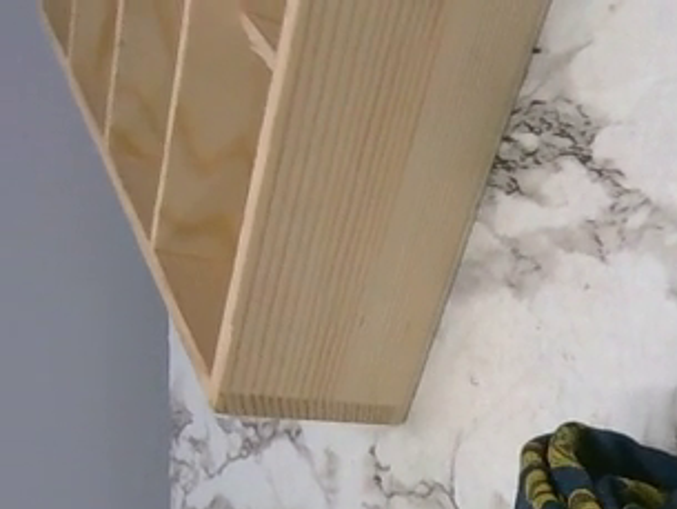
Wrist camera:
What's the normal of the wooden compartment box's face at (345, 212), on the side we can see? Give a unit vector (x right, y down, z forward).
x=0.28, y=0.44, z=-0.85
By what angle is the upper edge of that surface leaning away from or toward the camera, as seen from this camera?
25 degrees toward the camera
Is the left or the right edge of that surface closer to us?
the left edge
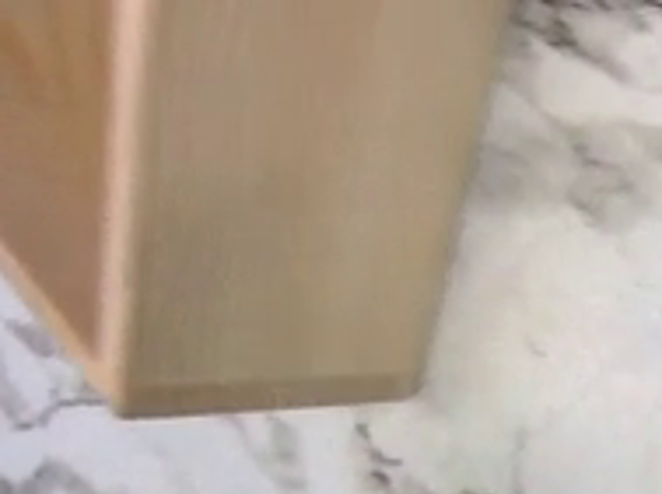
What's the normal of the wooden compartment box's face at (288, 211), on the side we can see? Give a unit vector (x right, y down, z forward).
x=0.42, y=0.56, z=-0.71
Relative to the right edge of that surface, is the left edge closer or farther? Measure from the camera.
closer
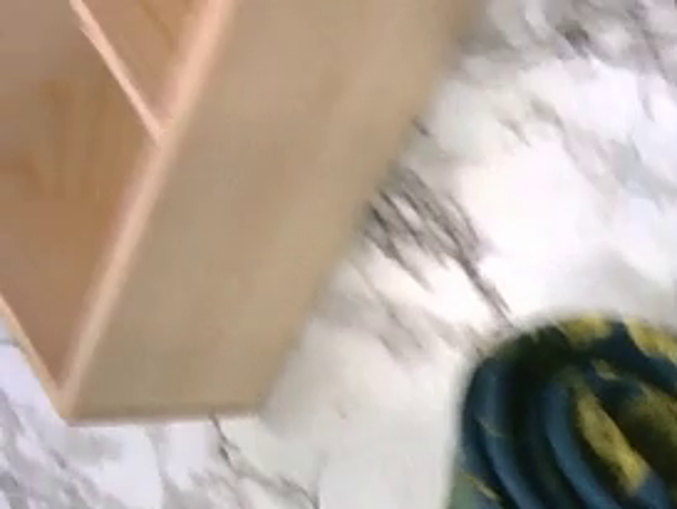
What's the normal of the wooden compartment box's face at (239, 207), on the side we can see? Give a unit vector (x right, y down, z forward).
x=0.40, y=0.69, z=-0.61
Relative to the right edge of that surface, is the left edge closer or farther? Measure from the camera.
closer
